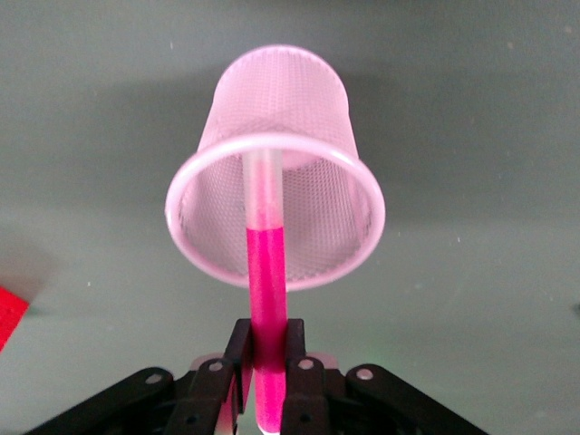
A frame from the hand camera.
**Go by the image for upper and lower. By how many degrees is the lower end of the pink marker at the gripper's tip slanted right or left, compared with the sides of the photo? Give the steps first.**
Ends: lower (270, 433); upper (262, 149)
Result: 1° right.

